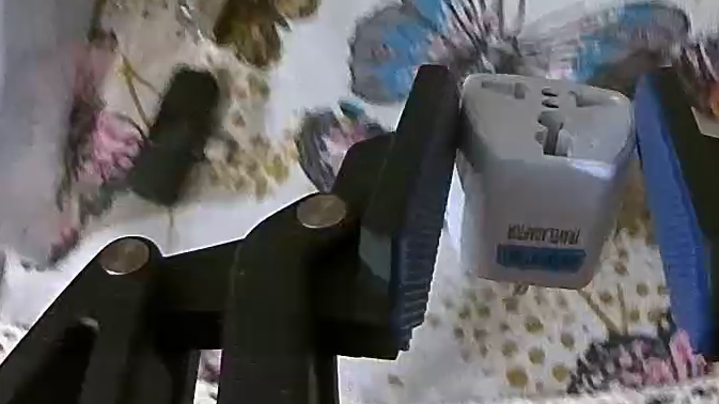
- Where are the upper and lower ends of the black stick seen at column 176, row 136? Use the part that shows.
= column 206, row 69 and column 147, row 204
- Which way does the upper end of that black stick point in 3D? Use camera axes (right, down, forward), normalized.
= (0.32, -0.93, 0.21)
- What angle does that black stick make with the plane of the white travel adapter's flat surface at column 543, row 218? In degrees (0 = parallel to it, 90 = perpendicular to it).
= 60°
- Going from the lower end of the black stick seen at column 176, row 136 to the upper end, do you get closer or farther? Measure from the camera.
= Farther
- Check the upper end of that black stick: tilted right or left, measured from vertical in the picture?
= Right
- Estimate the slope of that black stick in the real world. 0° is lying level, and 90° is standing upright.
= 1°
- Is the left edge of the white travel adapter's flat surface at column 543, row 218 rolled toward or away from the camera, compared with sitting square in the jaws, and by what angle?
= Away by 3°
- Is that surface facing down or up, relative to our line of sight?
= Down
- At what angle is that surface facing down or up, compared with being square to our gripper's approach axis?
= Down by 6°
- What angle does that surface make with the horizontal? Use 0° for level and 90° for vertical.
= 61°
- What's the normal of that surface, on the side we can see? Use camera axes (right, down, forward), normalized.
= (-0.27, 0.70, -0.66)
